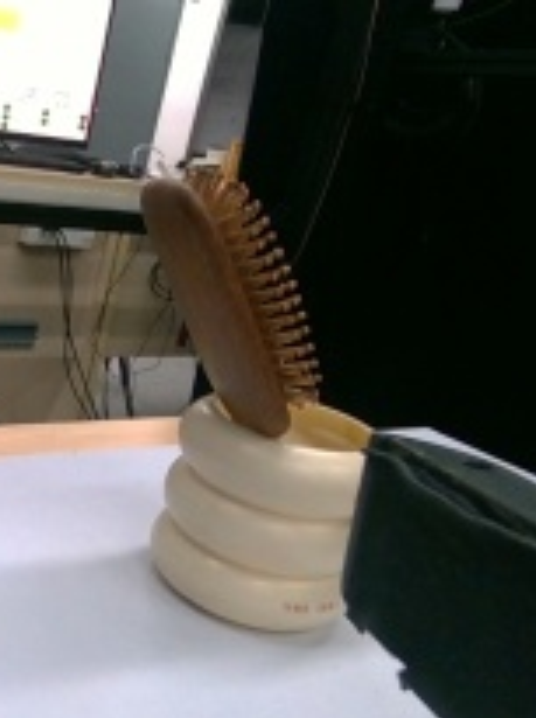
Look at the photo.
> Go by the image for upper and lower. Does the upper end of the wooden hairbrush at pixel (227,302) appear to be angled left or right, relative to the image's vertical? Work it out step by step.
Ends: upper (176,169); lower (278,435)
Result: left
